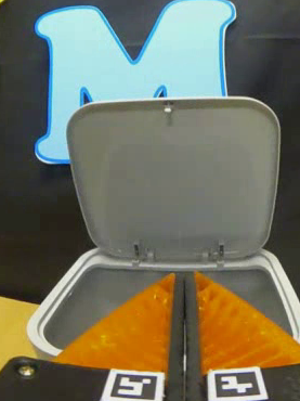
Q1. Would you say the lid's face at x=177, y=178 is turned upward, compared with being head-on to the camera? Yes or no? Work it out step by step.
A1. Normal (right, down, forward): (-0.13, 0.43, -0.89)
Result: no

